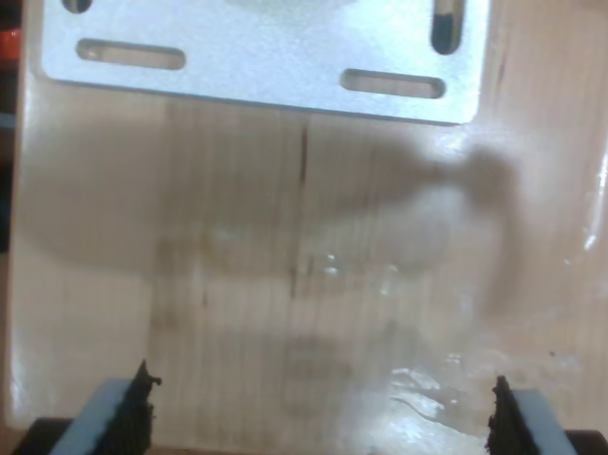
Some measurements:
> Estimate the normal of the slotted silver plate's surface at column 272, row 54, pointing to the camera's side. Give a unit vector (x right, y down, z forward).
[-0.03, 0.14, -0.99]
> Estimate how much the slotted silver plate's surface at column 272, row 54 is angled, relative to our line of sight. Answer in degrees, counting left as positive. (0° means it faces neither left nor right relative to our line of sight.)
4
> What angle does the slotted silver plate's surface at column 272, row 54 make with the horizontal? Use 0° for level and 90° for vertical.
1°
